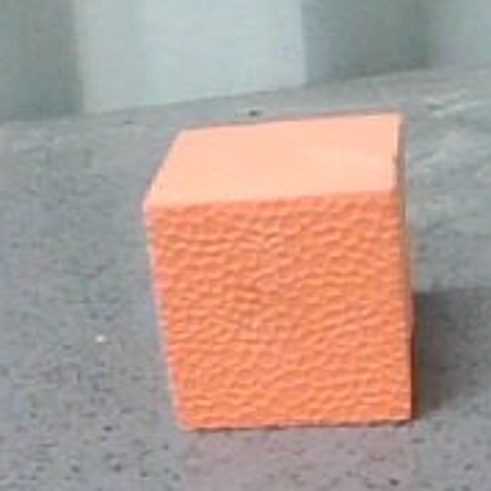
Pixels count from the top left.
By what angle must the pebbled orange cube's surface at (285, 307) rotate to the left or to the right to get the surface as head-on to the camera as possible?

turn it 6 deg to the right

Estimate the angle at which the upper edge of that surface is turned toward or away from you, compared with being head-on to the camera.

25 deg toward me

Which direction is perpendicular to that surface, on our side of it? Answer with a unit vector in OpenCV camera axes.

[-0.13, 0.38, -0.92]

